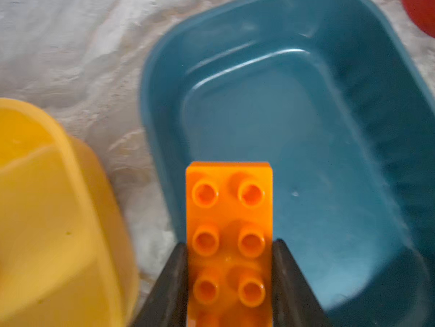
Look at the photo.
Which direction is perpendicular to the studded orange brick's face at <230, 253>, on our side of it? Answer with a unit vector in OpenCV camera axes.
x=-0.13, y=0.04, z=-0.99
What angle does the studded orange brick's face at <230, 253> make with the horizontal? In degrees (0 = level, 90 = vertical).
10 deg
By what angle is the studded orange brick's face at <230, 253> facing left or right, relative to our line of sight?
Left by 5 deg
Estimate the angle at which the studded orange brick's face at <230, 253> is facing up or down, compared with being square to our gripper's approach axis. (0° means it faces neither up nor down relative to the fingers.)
Up by 34 deg
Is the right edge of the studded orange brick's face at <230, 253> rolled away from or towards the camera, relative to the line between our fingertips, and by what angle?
Towards by 5 deg
